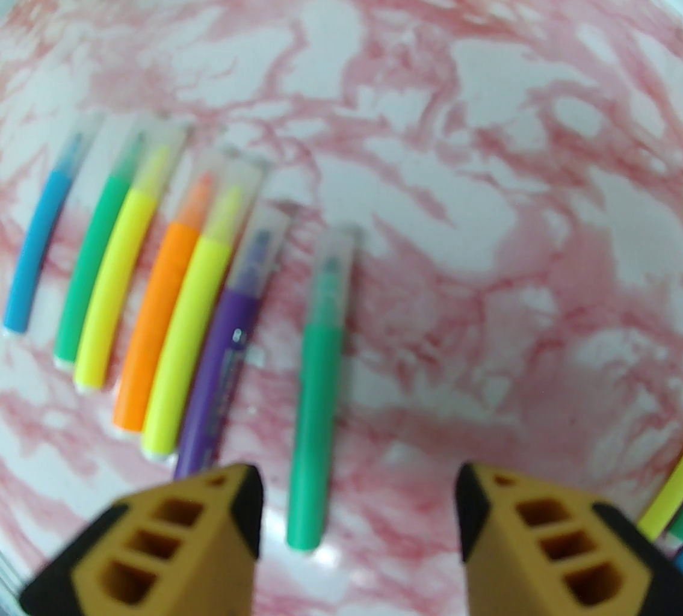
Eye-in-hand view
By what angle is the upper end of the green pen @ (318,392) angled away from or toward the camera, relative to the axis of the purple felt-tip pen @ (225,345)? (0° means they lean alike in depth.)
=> 2° away
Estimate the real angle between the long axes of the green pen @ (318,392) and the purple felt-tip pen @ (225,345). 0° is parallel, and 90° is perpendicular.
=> 11°
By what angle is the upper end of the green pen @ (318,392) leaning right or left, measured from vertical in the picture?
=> 6° right
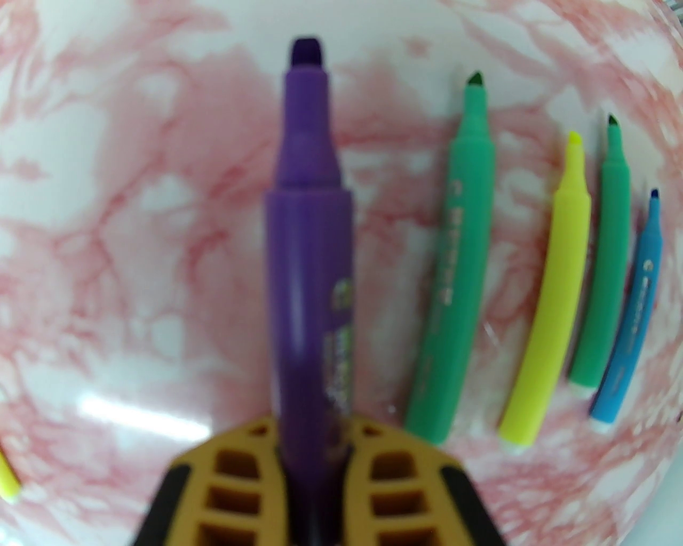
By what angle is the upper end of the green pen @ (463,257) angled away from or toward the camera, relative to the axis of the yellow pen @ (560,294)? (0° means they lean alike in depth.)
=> 3° toward
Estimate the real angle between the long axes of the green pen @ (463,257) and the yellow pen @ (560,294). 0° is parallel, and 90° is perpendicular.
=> 4°
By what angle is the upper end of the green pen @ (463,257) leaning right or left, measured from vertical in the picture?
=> 8° right
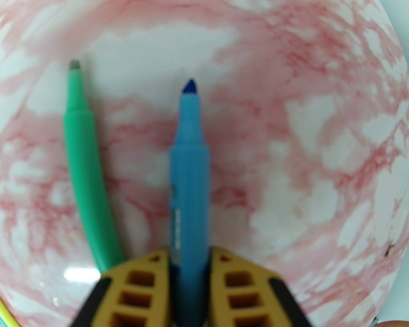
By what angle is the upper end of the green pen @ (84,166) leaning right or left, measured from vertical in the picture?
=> 10° left
